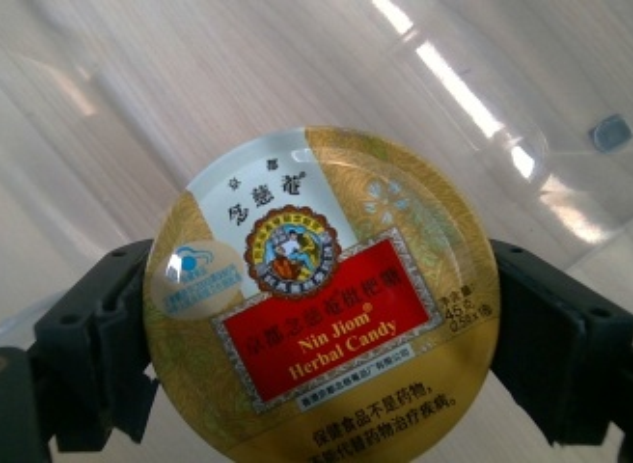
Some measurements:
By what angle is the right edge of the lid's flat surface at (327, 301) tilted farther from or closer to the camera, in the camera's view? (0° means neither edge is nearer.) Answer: 6 deg farther
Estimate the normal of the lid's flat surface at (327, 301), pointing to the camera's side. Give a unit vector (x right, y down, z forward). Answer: [0.07, 0.01, -1.00]
